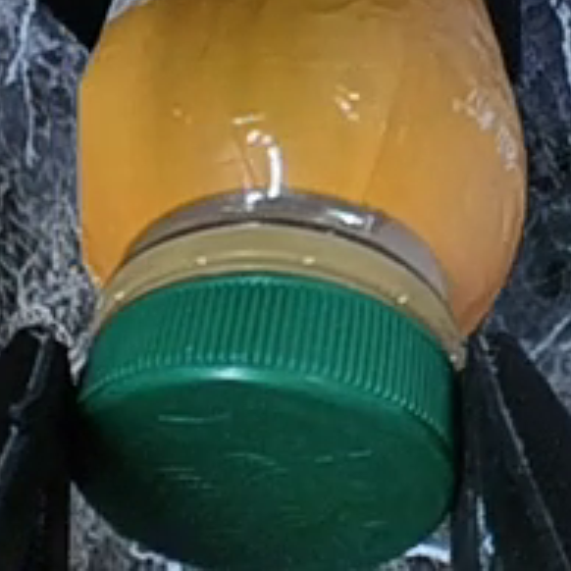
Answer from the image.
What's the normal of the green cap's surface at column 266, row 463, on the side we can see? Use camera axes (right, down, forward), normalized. [-0.07, 0.66, -0.75]
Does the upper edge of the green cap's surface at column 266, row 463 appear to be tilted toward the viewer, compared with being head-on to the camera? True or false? true
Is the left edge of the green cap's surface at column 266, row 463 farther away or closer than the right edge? farther away
